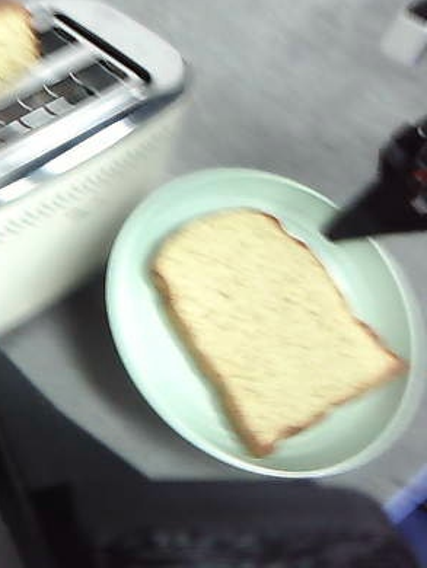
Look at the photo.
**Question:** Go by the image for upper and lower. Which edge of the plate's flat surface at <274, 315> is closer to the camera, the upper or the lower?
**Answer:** lower

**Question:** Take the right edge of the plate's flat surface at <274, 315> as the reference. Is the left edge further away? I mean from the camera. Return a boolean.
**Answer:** false

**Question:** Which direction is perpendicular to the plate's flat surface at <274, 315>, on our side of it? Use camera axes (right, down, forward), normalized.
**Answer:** [0.22, -0.40, -0.89]

